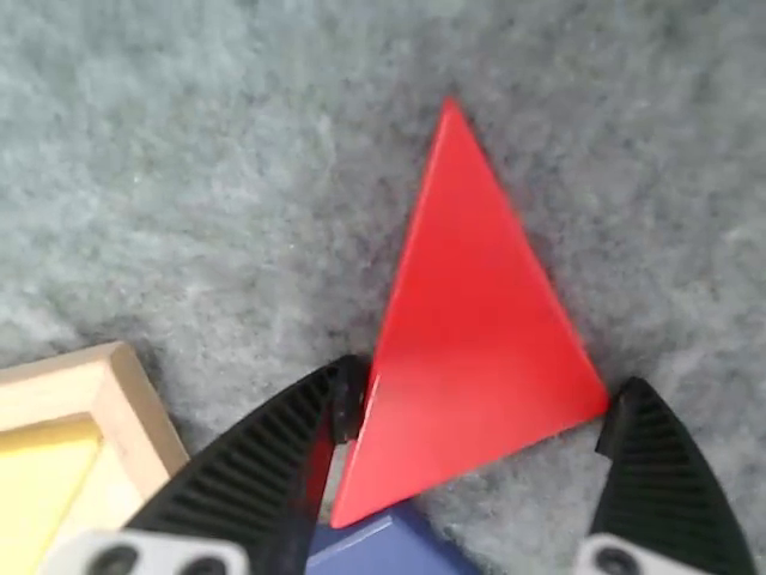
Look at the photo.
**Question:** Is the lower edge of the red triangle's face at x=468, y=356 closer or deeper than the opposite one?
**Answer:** Deeper

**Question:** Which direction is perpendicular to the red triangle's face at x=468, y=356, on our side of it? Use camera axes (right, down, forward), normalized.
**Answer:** [0.00, 0.32, -0.95]

